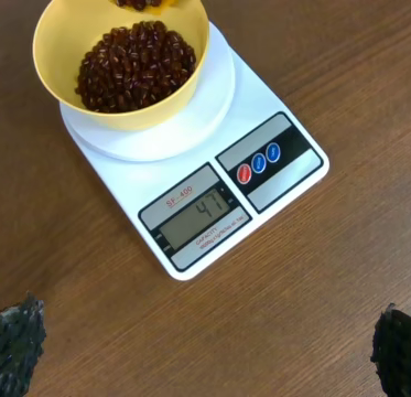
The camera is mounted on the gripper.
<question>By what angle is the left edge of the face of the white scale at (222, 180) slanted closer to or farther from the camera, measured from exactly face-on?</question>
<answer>Closer by 3 degrees.</answer>
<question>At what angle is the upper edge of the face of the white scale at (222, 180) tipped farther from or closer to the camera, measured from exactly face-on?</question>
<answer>Farther by 15 degrees.</answer>
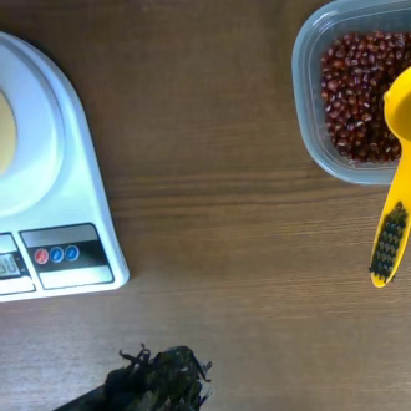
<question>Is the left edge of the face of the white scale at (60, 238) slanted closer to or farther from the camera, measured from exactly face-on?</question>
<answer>Farther.</answer>
